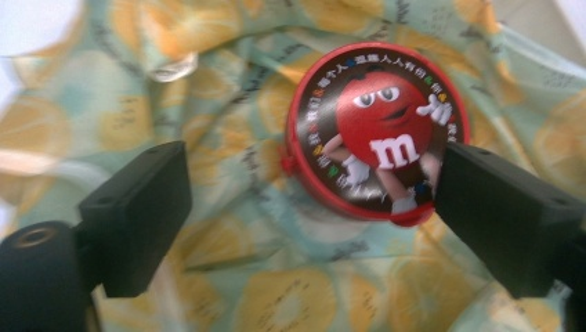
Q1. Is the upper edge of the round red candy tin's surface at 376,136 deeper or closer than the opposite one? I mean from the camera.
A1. deeper

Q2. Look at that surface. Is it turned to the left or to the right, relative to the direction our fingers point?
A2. to the right

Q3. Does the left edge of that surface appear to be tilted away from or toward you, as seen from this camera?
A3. toward me

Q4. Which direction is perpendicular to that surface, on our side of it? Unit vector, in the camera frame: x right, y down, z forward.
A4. (0.12, -0.22, -0.97)

